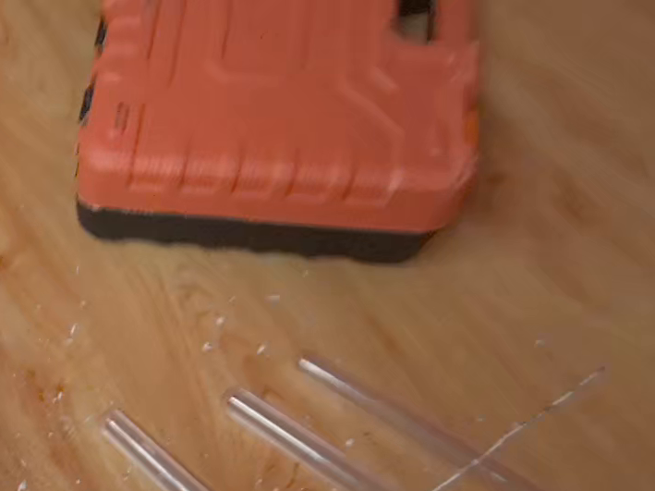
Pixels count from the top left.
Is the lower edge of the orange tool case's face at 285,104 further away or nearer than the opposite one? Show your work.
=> Normal (right, down, forward): [0.32, -0.62, -0.72]
Result: nearer
